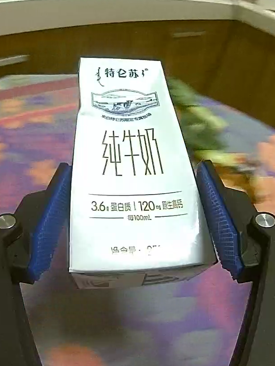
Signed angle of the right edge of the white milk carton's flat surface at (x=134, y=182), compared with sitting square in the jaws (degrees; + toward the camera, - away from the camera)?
-4
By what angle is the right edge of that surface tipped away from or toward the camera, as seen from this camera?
Away by 5 deg.
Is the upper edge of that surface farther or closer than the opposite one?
Farther.
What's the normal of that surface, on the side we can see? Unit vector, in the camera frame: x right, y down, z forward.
[0.09, -0.50, -0.86]
